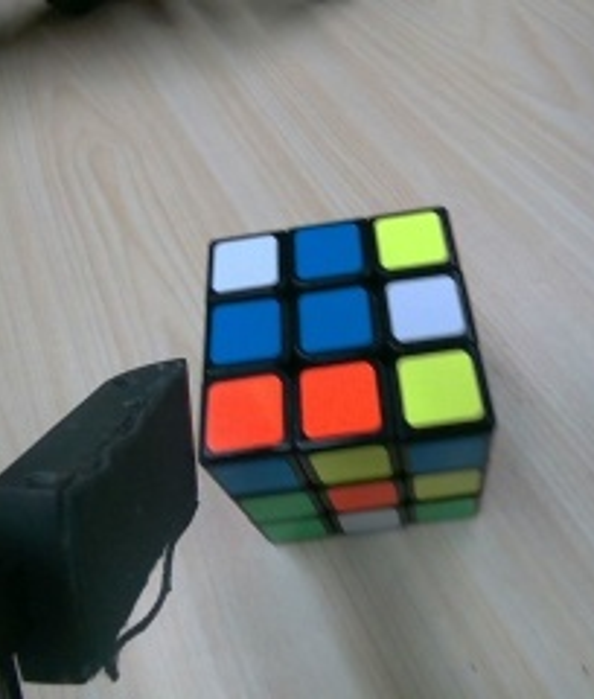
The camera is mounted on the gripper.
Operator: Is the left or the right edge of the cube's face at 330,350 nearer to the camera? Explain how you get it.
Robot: Normal (right, down, forward): x=-0.22, y=-0.53, z=-0.82
Result: right
